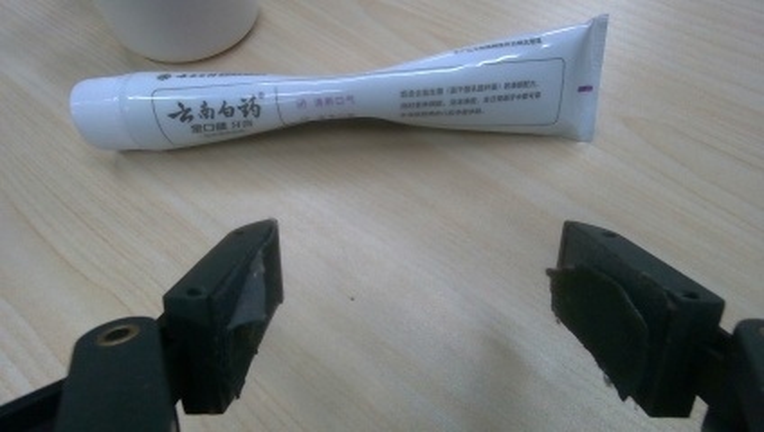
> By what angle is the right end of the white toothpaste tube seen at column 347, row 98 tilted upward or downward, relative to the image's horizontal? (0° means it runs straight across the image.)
Up by 4 degrees.
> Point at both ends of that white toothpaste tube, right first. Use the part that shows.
column 601, row 80 and column 73, row 119
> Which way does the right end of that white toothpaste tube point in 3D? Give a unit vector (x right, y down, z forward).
x=1.00, y=-0.08, z=0.03
